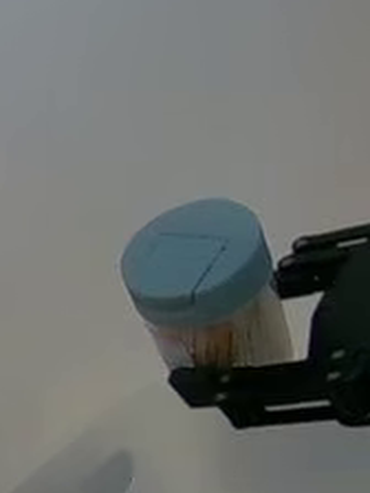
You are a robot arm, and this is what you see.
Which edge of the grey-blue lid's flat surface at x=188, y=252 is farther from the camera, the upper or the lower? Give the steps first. Normal (right, down, forward): x=-0.22, y=-0.68, z=-0.70
Result: the upper edge
